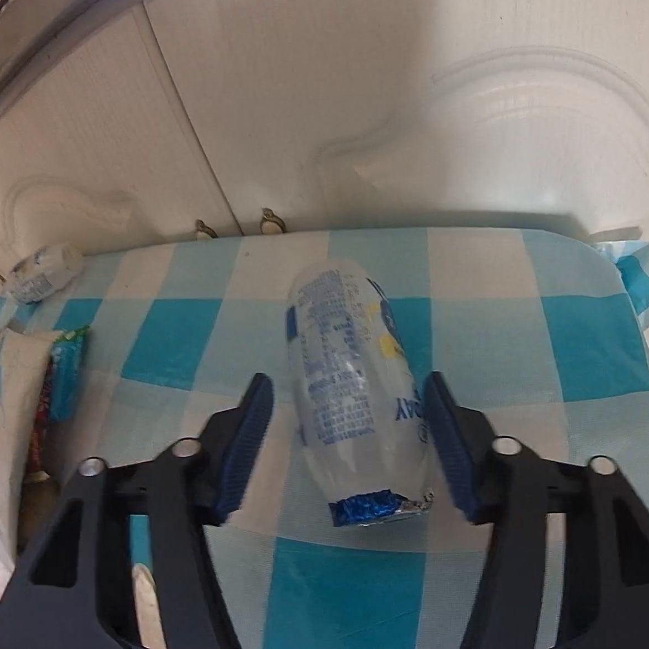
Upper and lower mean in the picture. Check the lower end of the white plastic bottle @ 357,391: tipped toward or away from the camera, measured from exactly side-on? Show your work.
Ends: lower 383,521; upper 332,259
Axis, upper to lower (right, down, forward): (0.13, 0.86, -0.49)
Result: toward
